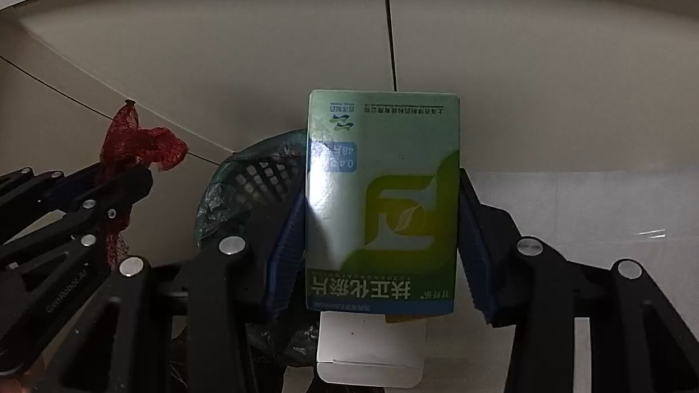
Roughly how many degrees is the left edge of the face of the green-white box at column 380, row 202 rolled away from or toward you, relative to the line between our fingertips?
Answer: 0°
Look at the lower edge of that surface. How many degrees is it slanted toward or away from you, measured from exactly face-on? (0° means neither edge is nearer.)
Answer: 9° away
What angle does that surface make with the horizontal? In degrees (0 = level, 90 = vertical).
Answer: 11°
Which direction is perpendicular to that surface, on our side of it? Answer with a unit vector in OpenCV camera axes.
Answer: [-0.10, 0.14, -0.99]
